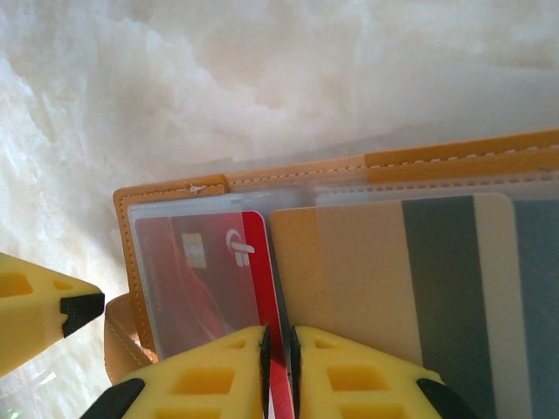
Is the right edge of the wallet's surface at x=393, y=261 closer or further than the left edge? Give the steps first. Normal (right, down, forward): [-0.57, 0.18, -0.80]
Result: Closer.
